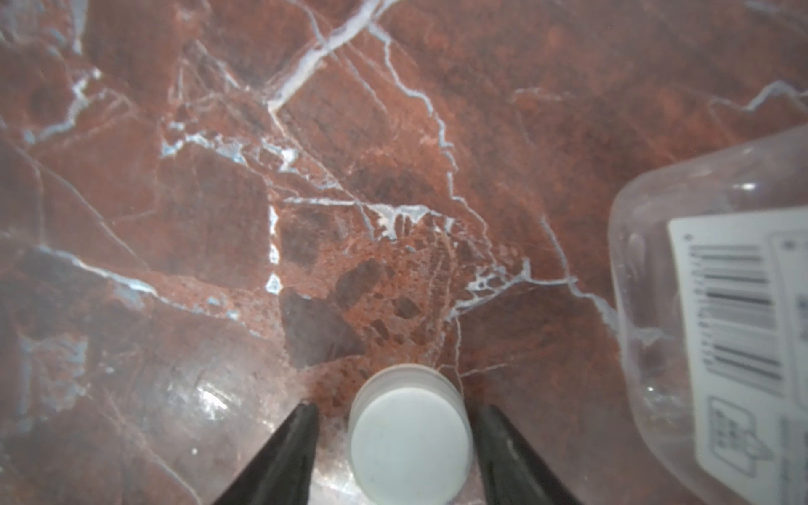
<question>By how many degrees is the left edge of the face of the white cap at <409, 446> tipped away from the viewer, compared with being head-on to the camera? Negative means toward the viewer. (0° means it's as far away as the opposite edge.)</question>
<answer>0</answer>
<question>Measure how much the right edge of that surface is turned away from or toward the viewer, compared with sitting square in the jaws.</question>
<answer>2 degrees toward the viewer</answer>
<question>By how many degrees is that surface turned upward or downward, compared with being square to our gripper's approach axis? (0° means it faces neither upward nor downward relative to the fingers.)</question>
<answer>23 degrees upward</answer>
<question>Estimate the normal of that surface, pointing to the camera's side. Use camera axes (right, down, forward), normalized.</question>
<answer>[-0.01, 0.05, -1.00]</answer>
